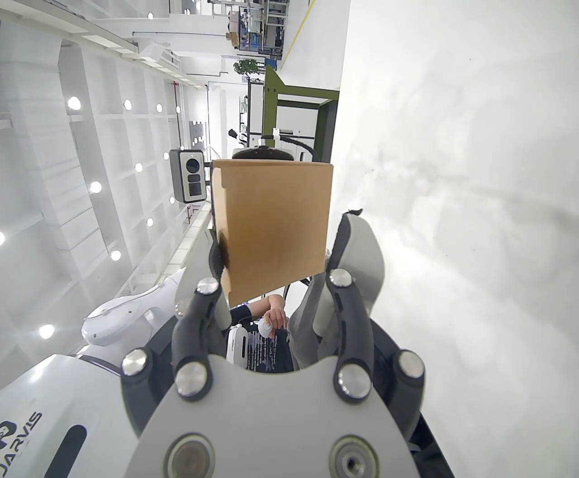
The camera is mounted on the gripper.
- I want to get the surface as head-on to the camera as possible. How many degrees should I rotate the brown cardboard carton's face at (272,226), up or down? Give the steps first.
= Normal (right, down, forward): (0.46, 0.30, -0.84)
Result: Turn it 16 degrees up.
